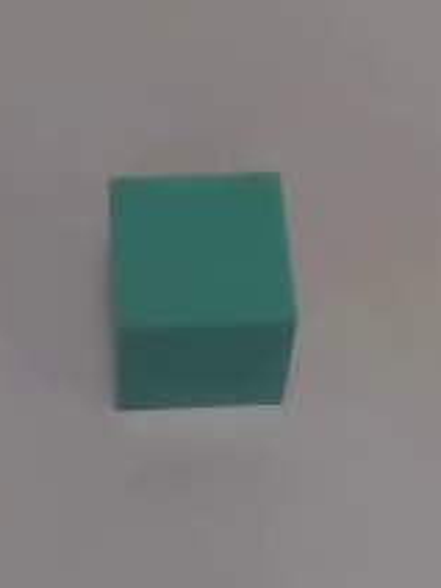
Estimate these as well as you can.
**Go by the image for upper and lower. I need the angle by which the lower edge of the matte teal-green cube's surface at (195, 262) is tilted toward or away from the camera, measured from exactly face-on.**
32 deg toward.

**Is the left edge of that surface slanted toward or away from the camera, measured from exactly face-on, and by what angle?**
1 deg toward.

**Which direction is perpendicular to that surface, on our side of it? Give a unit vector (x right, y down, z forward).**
x=0.03, y=-0.51, z=-0.86

